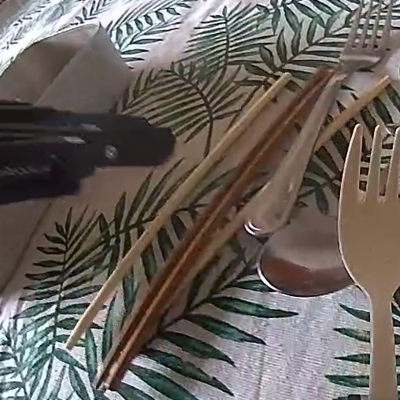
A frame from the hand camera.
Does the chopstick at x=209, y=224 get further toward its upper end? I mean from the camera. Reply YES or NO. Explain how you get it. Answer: Ends: upper x=329, y=68; lower x=105, y=391
Axis, lower to upper (right, down, forward): x=0.56, y=-0.75, z=0.35
Result: YES
